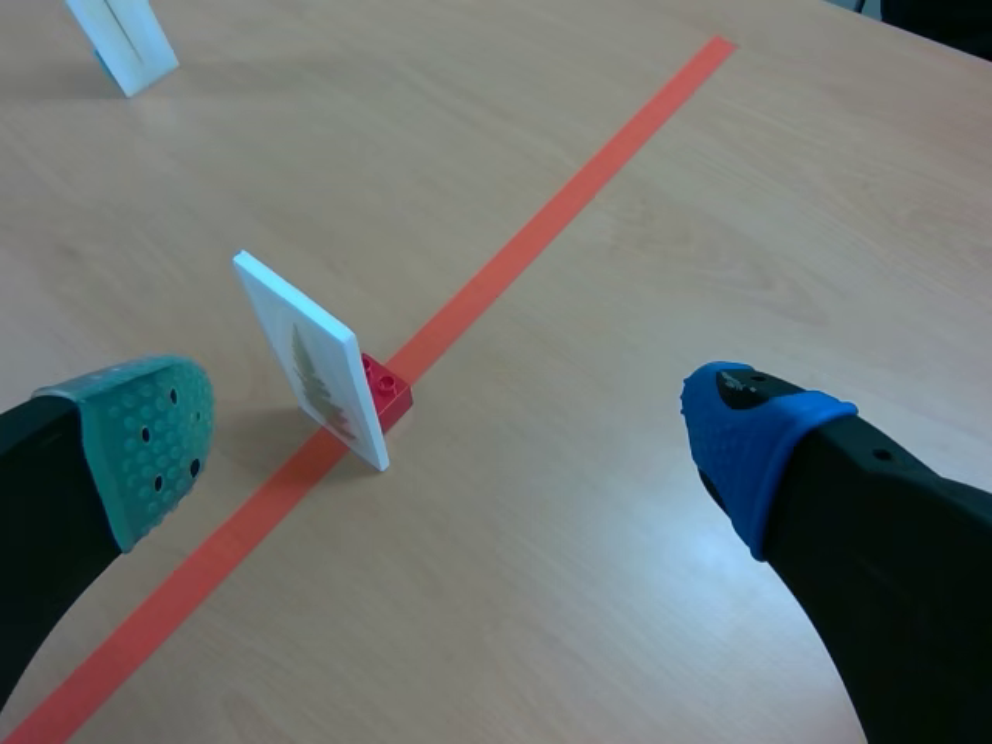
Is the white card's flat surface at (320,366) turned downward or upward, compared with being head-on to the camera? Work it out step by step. Normal (right, down, forward): (-0.60, 0.66, -0.45)
Result: down
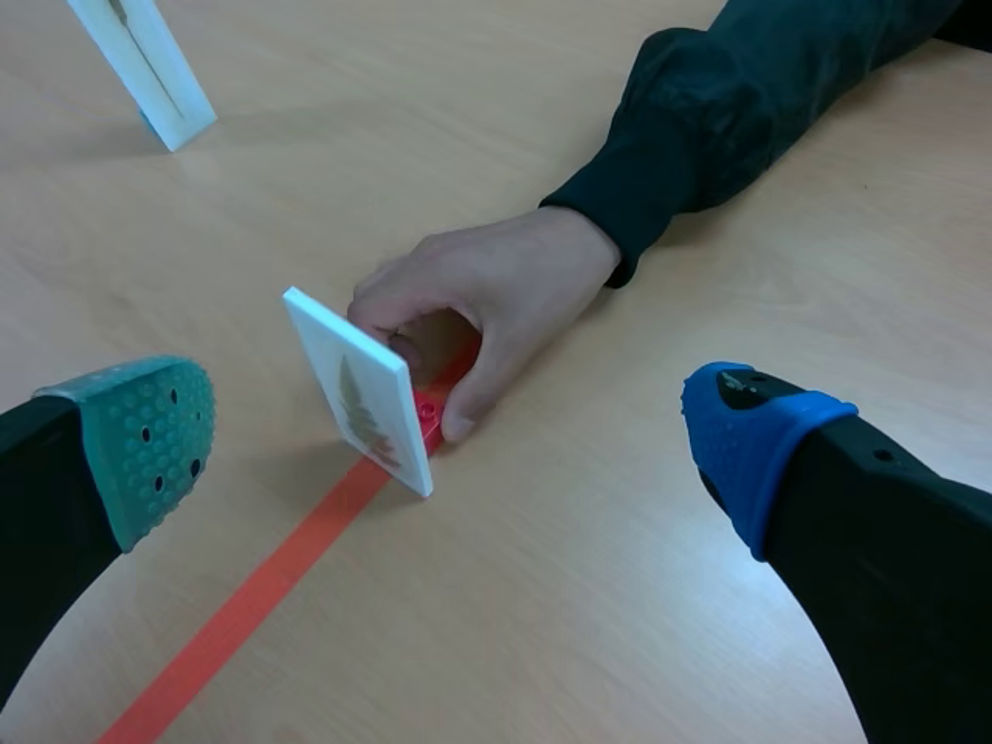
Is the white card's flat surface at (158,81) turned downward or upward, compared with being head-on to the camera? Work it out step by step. Normal (right, down, forward): (0.74, 0.58, -0.33)
Result: down
